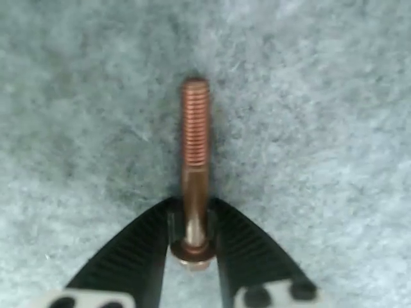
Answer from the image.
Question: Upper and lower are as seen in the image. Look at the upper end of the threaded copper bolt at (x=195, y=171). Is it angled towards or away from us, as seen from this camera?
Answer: towards

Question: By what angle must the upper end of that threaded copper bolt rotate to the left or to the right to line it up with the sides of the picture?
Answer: turn it left by 1°

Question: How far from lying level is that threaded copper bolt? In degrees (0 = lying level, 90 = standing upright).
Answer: 10°

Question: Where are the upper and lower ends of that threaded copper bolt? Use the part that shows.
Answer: (x=196, y=78) and (x=194, y=269)

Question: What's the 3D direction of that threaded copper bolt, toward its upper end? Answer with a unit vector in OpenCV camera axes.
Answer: (0.03, -0.93, -0.36)

